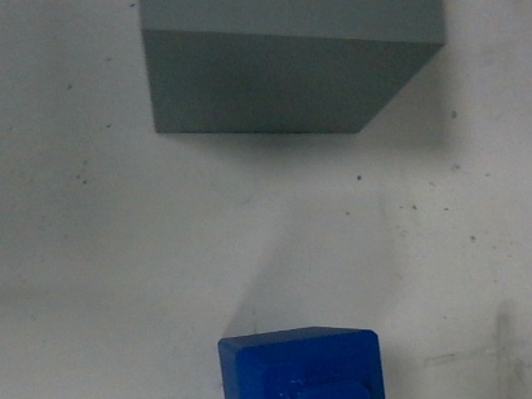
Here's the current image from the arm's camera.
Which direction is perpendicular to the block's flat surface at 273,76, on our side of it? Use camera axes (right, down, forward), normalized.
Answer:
(0.07, 0.97, -0.23)
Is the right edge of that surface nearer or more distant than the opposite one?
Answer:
More distant.
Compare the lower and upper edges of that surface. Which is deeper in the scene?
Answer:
Lower.
